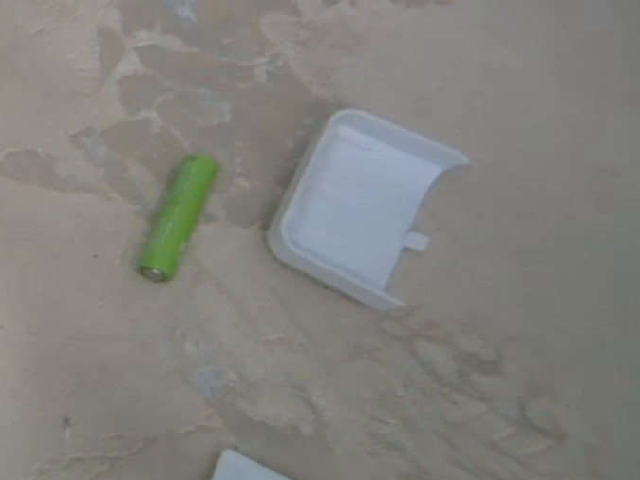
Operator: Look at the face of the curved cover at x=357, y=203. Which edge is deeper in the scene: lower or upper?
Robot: the upper edge
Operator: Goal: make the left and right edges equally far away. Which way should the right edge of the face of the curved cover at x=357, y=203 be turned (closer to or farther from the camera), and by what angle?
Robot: turn it closer to the camera by 42 degrees
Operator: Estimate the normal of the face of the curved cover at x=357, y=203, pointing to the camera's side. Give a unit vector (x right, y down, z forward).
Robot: (0.62, -0.24, -0.74)
